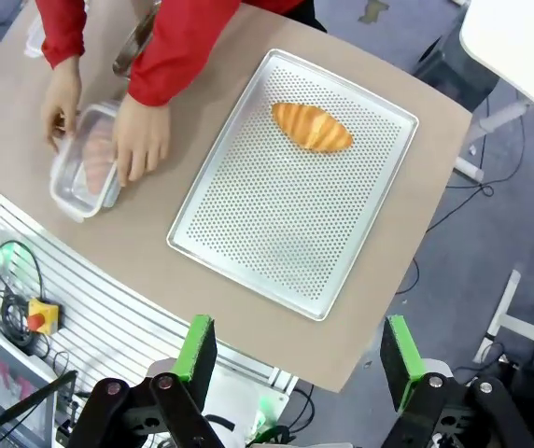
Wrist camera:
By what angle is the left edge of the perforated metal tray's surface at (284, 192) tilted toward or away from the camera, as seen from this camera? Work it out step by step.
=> Normal (right, down, forward): [-0.07, -0.03, -1.00]
Result: 1 degree away
